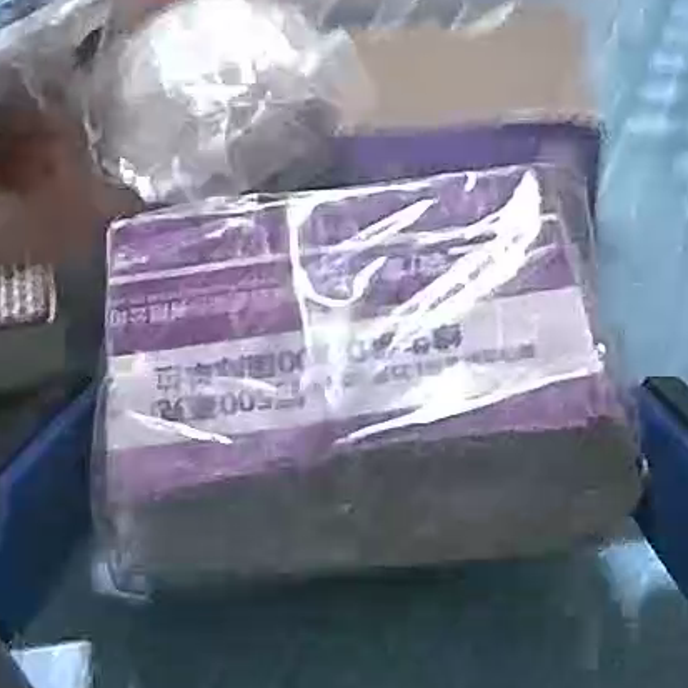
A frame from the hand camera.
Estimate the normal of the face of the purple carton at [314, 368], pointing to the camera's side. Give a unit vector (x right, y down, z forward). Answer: [-0.11, -0.64, -0.76]
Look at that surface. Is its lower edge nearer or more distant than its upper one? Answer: Nearer
